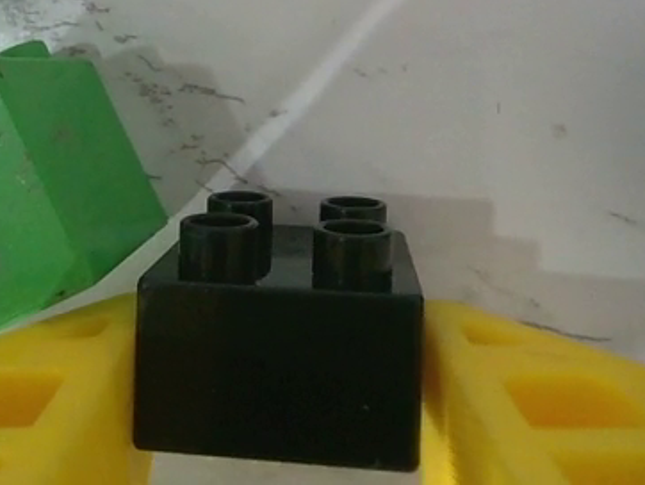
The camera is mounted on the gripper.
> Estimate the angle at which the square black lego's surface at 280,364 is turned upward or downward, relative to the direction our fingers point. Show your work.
Normal (right, down, forward): x=-0.01, y=0.22, z=-0.98
Fingers: x=-0.04, y=-0.63, z=0.78
Result: 26 degrees up
